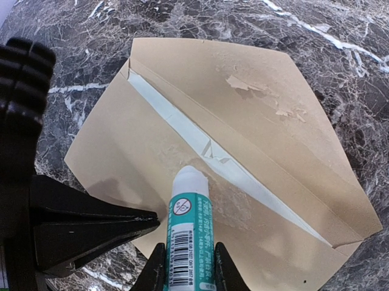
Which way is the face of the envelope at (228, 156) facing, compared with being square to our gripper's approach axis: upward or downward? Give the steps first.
Normal (right, down, forward): [-0.27, -0.12, -0.95]
Fingers: [-0.02, -0.43, 0.90]
Result: up
